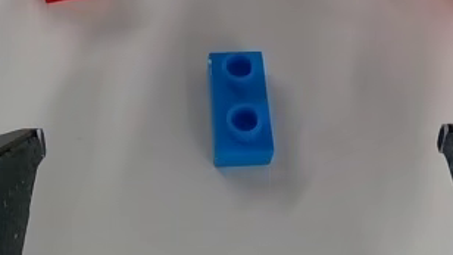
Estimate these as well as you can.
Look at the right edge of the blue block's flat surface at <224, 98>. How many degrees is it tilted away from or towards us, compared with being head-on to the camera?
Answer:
0°.
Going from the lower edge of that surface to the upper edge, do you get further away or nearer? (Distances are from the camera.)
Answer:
Further away.
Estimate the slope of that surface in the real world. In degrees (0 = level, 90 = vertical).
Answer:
6°.
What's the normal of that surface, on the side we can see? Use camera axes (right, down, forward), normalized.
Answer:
x=0.01, y=-0.31, z=-0.95
